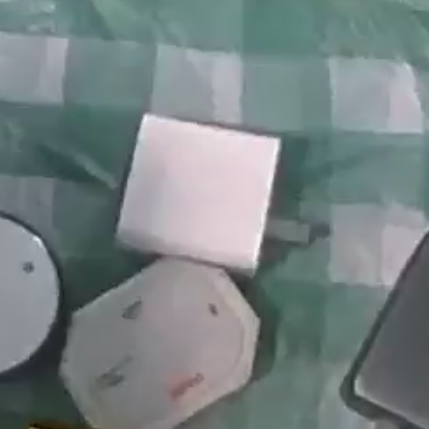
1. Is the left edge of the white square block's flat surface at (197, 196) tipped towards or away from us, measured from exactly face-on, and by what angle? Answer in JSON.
{"direction": "away", "degrees": 1}
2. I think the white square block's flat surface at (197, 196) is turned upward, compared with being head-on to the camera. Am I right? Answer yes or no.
yes
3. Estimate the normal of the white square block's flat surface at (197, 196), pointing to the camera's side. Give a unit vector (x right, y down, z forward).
[0.00, -0.24, -0.97]
